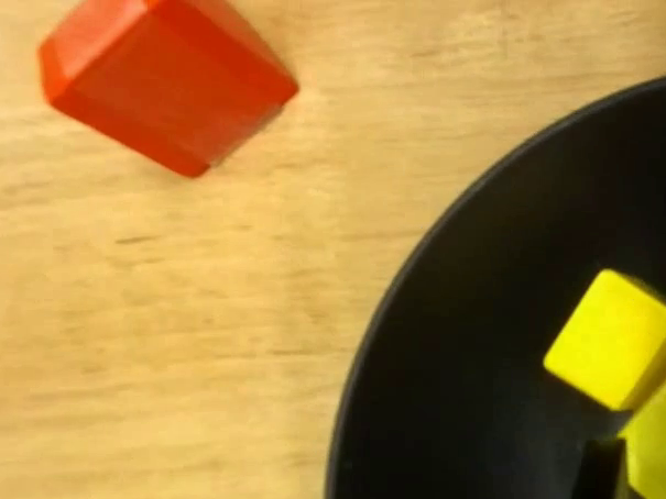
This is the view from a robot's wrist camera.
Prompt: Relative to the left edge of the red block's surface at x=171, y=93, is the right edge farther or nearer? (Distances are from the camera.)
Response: Farther.

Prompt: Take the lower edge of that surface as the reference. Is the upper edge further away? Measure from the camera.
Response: No.

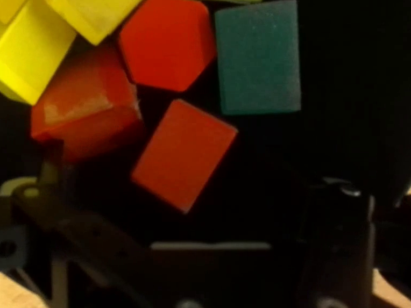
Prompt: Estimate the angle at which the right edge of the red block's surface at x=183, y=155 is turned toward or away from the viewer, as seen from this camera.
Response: Away from the viewer by 2 degrees.

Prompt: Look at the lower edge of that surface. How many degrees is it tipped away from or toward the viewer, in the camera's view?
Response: Away from the viewer by 4 degrees.

